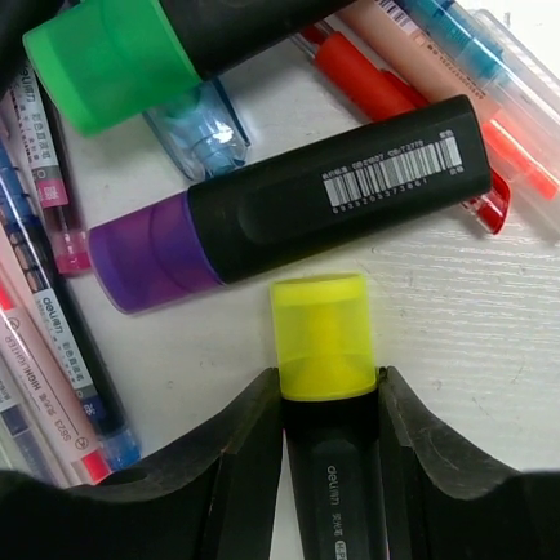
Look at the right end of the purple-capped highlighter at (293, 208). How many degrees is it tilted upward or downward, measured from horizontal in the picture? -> up by 21 deg
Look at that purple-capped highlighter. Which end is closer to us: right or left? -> right
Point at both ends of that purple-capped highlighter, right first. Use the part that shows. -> (482, 138) and (100, 281)
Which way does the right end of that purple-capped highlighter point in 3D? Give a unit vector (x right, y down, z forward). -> x=0.91, y=-0.32, z=-0.27
